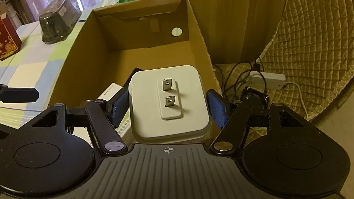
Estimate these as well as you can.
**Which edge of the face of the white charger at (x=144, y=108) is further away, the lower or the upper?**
Upper

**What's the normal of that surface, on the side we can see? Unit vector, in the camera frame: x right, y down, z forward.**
(0.04, -0.42, -0.91)

